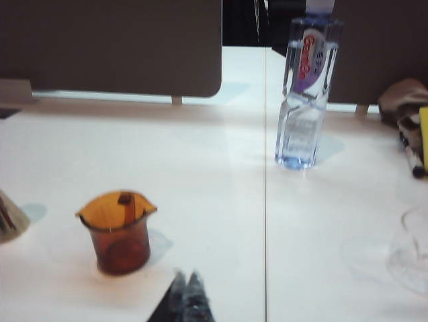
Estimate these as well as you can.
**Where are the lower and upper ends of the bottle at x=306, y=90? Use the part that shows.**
x=294, y=168 and x=321, y=0

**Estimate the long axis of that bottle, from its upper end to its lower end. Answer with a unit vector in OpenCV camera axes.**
[0.00, 0.86, 0.50]

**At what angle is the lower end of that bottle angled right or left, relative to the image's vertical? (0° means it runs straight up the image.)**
Left by 9°

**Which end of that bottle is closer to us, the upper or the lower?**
Upper

